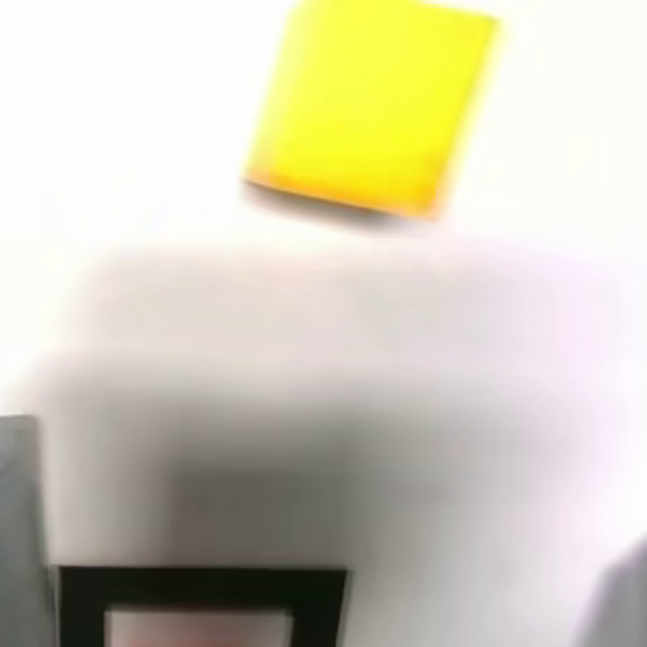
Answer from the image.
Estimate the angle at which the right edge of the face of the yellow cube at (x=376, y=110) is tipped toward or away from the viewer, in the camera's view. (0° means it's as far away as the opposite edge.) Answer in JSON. {"direction": "away", "degrees": 17}
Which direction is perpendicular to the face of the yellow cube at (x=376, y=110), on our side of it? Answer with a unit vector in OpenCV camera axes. [0.25, 0.21, -0.95]
